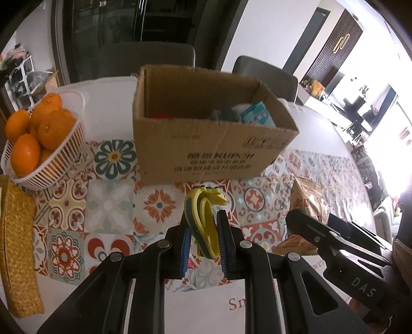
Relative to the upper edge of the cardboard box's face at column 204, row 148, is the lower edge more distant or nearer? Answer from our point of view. More distant.
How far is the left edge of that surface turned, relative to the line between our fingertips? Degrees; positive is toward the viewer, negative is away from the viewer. 10
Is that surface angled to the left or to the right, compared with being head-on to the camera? Right.
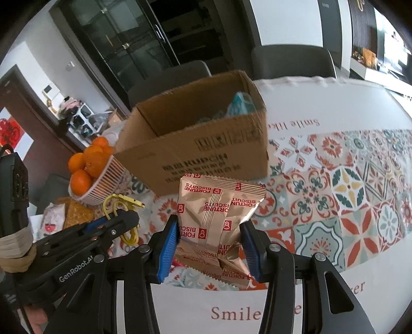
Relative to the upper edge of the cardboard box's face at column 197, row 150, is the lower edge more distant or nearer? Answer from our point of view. More distant.
